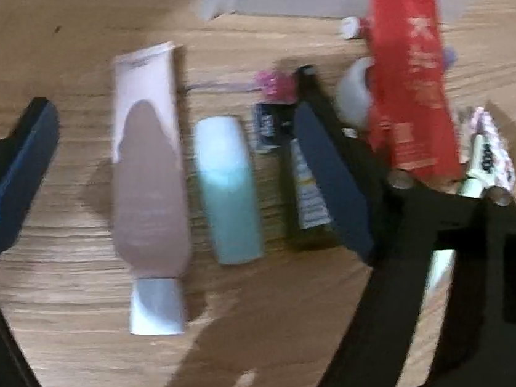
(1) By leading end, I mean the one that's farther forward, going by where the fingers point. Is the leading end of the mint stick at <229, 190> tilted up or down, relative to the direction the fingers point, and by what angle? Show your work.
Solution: Ends: upper <215, 116>; lower <242, 264>
Axis, lower to upper (right, down, forward): [-0.21, -0.95, 0.22]
Fingers: [-0.19, -0.69, 0.70]
Result: 31° up.
